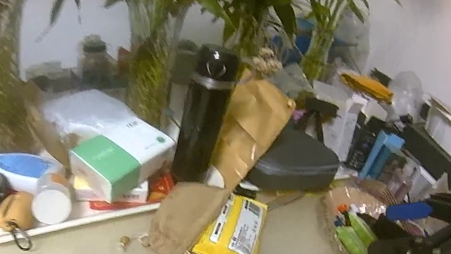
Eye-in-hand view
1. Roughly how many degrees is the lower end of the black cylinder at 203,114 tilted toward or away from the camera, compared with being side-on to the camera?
away by 25°
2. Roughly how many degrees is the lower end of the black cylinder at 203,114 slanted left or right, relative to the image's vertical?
left by 15°
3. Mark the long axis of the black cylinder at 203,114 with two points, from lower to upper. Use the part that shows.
184,183 and 220,46
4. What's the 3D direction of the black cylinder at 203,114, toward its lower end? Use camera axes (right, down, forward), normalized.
(-0.28, 0.86, 0.42)
